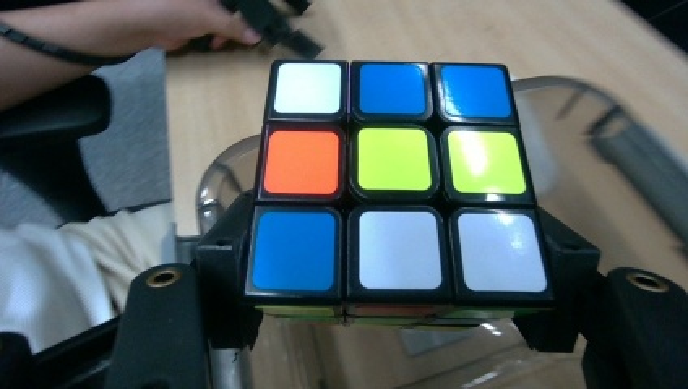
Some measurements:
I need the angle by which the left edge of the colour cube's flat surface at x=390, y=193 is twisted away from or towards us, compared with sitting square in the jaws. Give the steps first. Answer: Normal (right, down, forward): [-0.01, -0.38, -0.92]
Line between the fingertips: [1.00, 0.01, 0.01]
Result: 1 deg away from us
